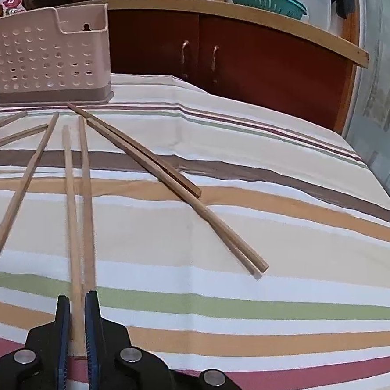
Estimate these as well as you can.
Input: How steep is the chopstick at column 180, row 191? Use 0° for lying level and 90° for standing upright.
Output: 0 deg
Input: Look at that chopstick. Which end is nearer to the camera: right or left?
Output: the right end
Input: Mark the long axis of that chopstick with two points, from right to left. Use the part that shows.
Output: column 264, row 272 and column 87, row 119
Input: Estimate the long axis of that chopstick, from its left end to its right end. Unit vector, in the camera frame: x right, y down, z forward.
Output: x=0.67, y=0.55, z=-0.50
